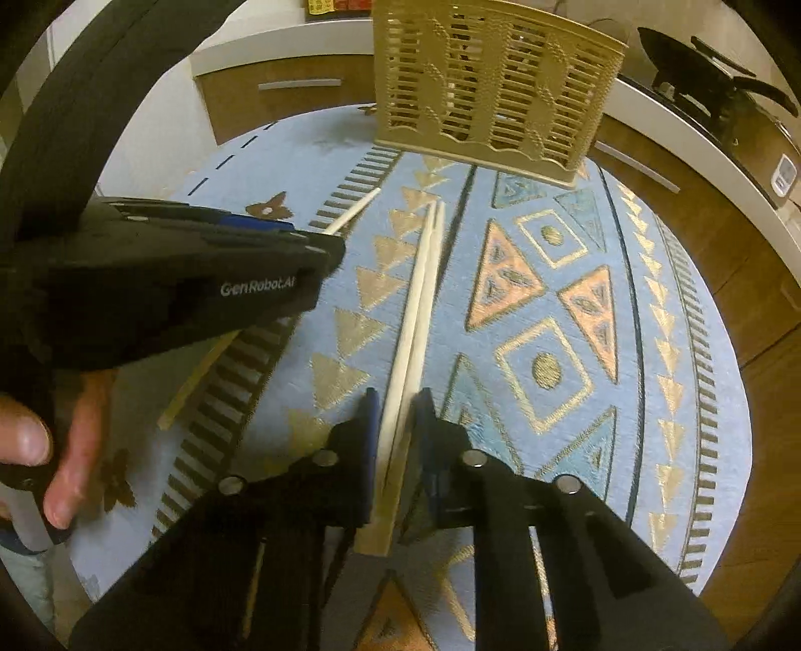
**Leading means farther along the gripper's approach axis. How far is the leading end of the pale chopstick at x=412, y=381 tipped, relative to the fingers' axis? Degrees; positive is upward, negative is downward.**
44

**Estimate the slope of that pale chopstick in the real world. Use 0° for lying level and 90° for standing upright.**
1°.

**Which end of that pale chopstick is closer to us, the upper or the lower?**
The lower end.

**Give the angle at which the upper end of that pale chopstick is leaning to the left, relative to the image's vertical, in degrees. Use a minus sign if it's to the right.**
-10

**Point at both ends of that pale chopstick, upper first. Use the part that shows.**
x=442, y=202 and x=377, y=556

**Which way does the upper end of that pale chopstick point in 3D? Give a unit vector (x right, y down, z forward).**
[0.18, -0.84, 0.51]

